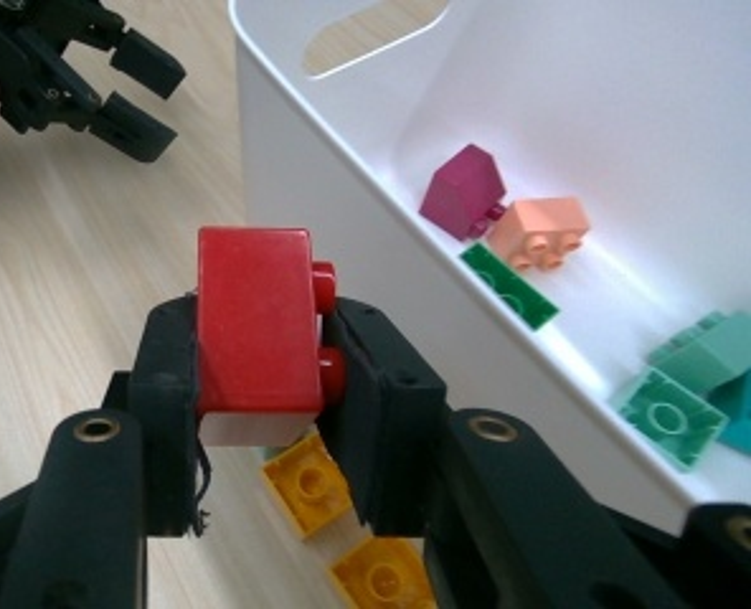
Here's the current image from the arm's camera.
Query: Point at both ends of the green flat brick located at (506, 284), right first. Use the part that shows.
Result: (546, 322) and (468, 247)
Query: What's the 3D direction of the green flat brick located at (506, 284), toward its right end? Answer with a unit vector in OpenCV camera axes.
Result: [0.66, 0.74, -0.15]
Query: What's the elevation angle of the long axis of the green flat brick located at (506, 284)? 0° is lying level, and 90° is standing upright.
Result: 7°.
